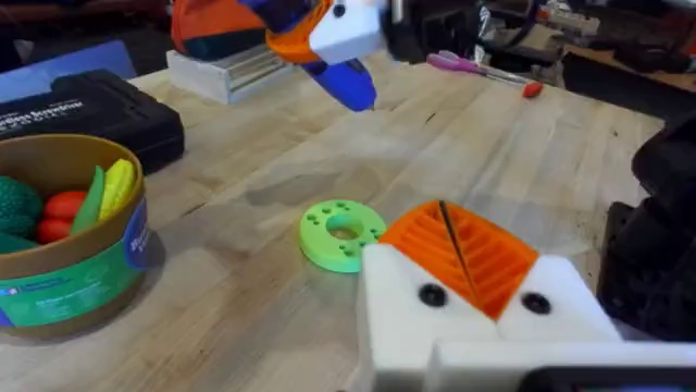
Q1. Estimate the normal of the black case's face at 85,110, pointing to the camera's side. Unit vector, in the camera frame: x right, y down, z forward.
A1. [0.12, -0.78, -0.61]

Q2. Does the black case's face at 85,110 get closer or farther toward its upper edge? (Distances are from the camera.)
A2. Farther

